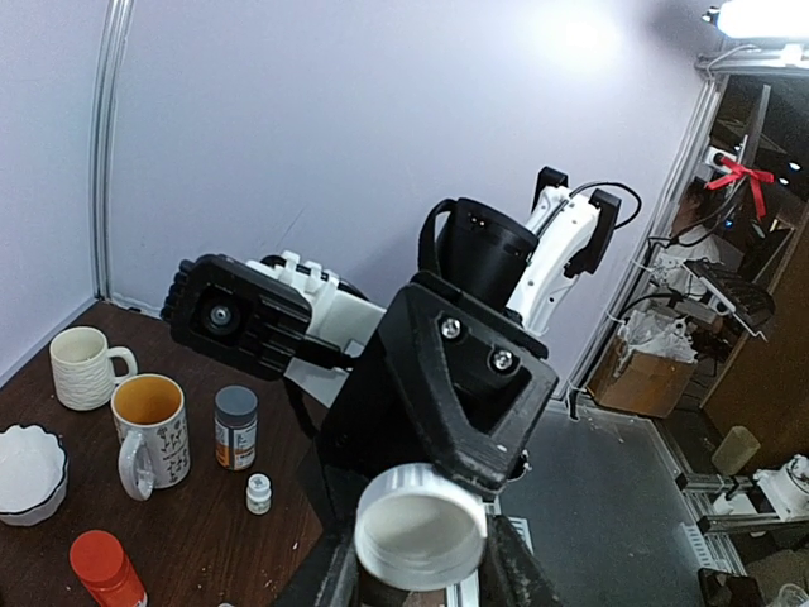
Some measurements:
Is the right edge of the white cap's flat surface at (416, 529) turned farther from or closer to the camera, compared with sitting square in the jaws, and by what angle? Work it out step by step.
Normal (right, down, forward): [0.01, 0.10, -0.99]
Line between the fingertips: [1.00, 0.00, -0.04]
Result: 3 degrees farther.
